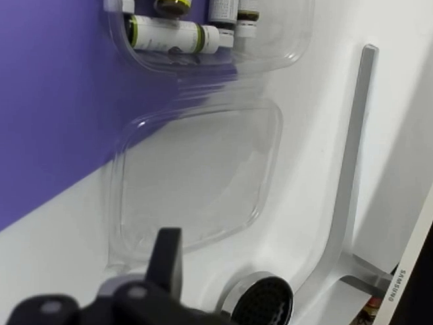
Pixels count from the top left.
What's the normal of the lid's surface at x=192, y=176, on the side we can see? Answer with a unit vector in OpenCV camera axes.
(0.62, 0.19, -0.76)

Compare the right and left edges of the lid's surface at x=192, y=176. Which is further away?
The right edge.

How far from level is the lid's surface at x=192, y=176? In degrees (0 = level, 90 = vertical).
0 degrees.

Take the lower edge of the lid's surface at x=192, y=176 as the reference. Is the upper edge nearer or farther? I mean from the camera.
Nearer.

